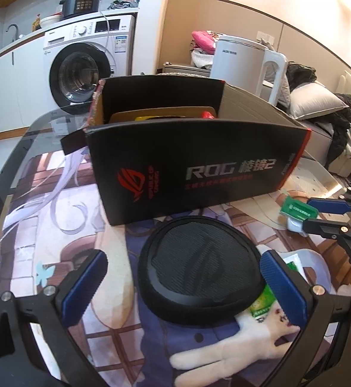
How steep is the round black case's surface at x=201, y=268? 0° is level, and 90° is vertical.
5 degrees
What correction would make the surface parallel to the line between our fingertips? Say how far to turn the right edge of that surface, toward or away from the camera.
turn it 4 degrees toward the camera
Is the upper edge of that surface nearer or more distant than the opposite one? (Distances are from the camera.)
more distant
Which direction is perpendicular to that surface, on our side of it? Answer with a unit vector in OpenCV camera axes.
(0.04, -0.75, -0.66)
